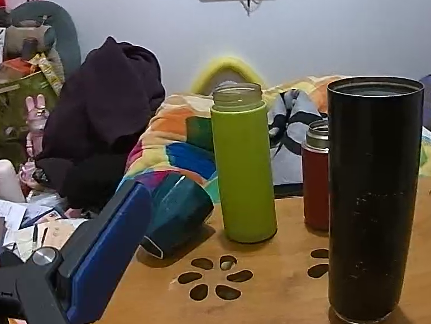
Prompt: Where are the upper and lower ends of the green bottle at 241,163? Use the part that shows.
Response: 234,84 and 251,243

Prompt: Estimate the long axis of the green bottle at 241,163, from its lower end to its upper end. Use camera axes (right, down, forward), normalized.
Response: [-0.11, -0.92, -0.38]

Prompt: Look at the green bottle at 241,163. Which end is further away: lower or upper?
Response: Lower.

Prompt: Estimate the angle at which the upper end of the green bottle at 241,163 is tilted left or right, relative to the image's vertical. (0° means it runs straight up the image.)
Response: 6 degrees left.

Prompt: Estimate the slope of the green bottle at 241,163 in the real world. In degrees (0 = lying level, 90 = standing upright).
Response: 89 degrees.

